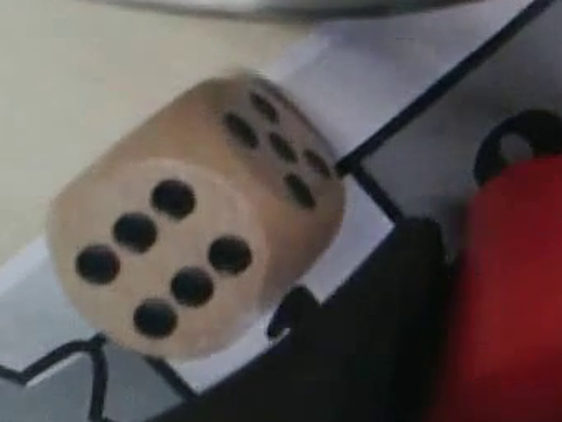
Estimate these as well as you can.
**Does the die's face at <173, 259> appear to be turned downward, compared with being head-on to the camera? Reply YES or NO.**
YES

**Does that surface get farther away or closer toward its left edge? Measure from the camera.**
farther away

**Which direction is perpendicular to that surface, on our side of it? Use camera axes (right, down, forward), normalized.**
x=-0.22, y=0.33, z=-0.92

